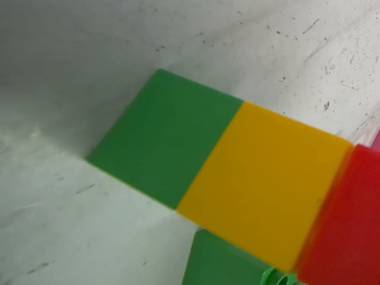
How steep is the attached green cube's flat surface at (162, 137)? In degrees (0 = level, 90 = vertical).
88°.
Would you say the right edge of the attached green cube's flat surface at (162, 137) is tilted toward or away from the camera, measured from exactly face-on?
Toward.
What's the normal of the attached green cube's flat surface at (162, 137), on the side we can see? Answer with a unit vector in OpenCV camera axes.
[-0.68, -0.26, -0.69]
